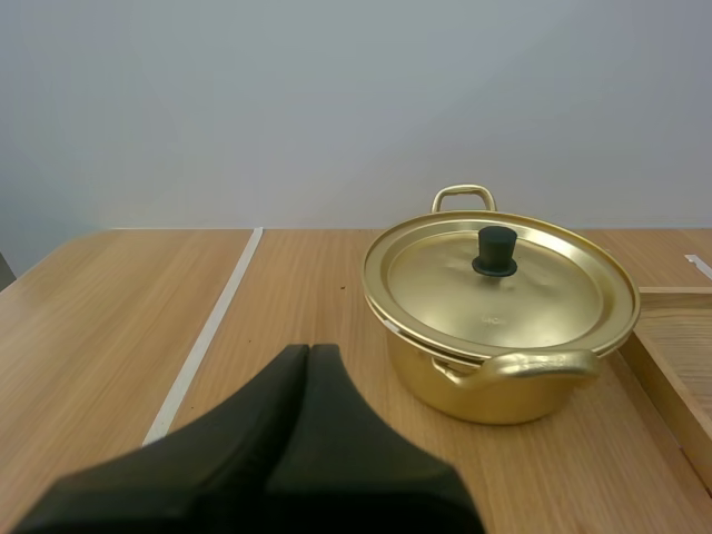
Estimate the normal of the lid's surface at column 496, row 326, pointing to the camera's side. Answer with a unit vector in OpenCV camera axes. x=-0.02, y=-0.84, z=-0.55
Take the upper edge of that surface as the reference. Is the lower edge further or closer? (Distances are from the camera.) closer
